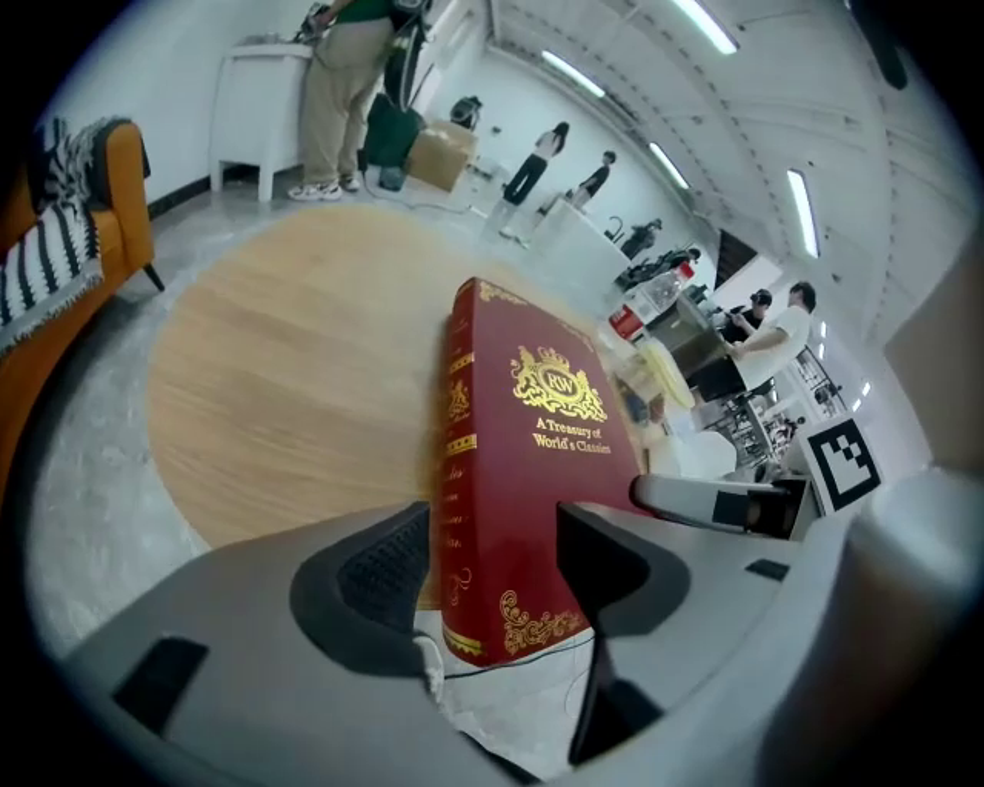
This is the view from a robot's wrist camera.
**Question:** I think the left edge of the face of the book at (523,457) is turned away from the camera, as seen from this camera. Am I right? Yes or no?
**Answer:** no

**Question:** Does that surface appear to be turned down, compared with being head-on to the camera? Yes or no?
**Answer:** no

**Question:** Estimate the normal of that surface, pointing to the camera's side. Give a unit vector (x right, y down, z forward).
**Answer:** x=0.47, y=-0.48, z=-0.74

